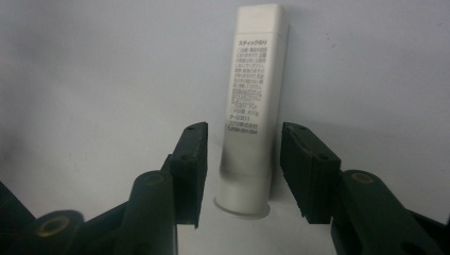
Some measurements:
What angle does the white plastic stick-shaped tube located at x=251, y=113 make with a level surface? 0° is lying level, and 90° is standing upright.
2 degrees
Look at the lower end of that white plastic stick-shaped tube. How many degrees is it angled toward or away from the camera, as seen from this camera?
away by 1 degree
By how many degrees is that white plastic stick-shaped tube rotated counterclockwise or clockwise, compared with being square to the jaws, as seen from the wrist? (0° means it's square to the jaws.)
clockwise by 5 degrees
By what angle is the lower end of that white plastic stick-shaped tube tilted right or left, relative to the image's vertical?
left by 6 degrees
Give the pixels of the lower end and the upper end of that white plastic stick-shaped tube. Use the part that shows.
x=240, y=217 and x=262, y=4
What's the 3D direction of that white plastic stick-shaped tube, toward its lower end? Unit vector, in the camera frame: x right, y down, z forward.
x=-0.09, y=0.99, z=0.08
